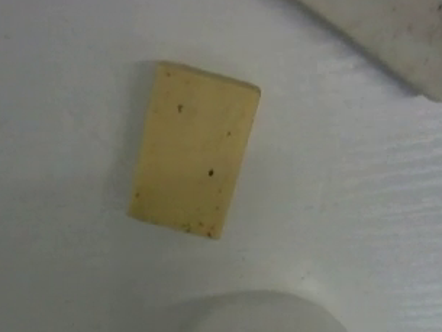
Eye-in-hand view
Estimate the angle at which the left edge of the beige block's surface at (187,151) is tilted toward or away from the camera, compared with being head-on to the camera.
4 deg away
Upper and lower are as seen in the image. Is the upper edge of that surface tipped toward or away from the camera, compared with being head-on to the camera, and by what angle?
12 deg toward
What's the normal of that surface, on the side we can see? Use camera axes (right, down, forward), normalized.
(-0.02, 0.22, -0.97)
